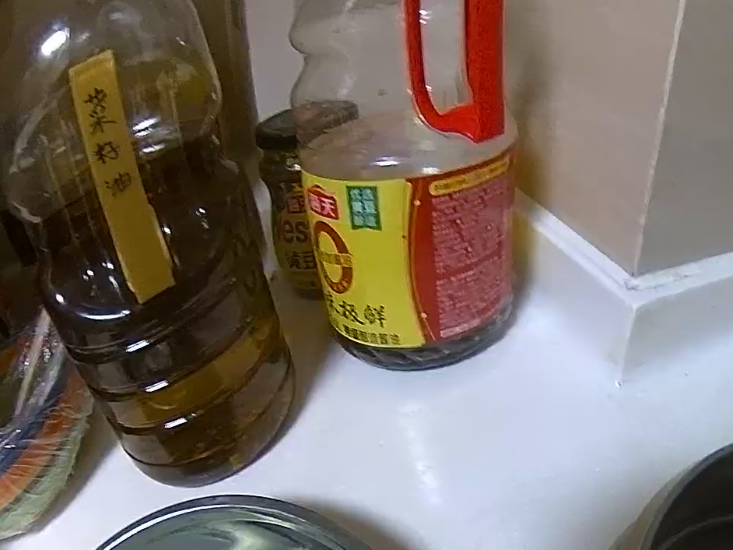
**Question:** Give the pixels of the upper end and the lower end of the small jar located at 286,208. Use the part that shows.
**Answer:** 273,113 and 305,303

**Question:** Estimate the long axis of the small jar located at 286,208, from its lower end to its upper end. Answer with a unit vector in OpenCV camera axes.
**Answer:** (-0.15, -0.86, -0.49)

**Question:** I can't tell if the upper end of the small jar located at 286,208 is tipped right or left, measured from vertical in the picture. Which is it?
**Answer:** left

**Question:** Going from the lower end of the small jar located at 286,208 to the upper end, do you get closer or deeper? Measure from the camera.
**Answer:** closer

